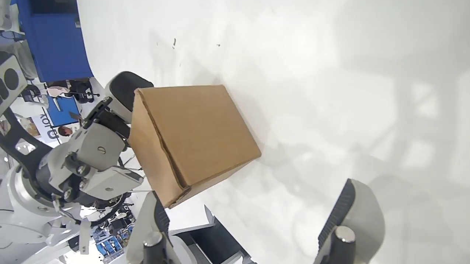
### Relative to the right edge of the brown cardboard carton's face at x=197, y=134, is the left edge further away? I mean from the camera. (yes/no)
No.

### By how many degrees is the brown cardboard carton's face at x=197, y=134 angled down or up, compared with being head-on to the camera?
Up by 30 degrees.

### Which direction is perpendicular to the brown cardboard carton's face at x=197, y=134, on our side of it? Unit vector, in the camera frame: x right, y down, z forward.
[0.56, -0.46, -0.69]

